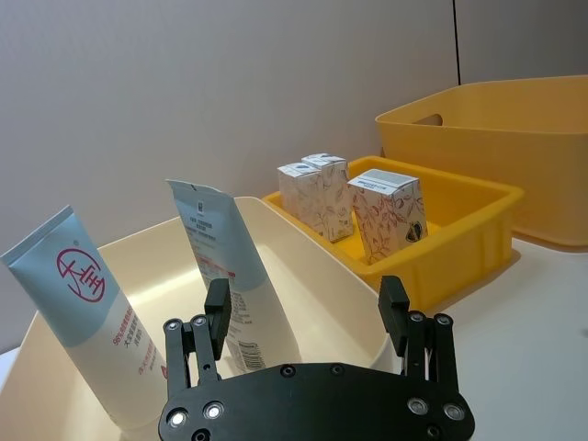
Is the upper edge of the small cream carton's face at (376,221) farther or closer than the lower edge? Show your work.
Normal (right, down, forward): [-0.83, 0.43, -0.37]
Result: closer
